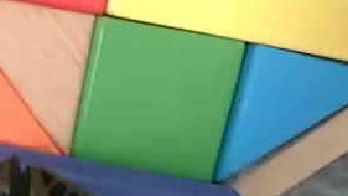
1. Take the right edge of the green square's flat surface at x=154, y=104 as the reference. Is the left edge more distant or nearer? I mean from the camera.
nearer
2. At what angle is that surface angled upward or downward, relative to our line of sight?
13° downward
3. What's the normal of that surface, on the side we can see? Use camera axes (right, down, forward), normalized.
x=0.27, y=0.21, z=-0.94
